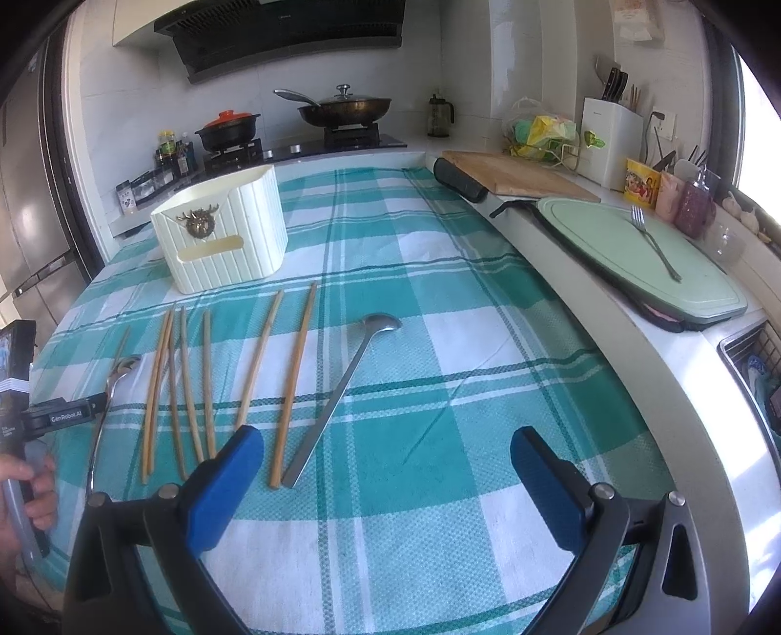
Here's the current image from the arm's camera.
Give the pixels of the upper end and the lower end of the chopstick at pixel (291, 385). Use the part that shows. (315, 282) and (274, 489)
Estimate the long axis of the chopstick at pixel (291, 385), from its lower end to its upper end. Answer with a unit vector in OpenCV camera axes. x=-0.05, y=-0.64, z=0.77
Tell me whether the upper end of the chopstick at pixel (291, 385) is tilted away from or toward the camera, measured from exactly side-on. away from the camera
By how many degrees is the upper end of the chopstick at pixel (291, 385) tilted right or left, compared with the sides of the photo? right by 11 degrees
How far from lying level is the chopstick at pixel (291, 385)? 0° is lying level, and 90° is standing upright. 1 degree
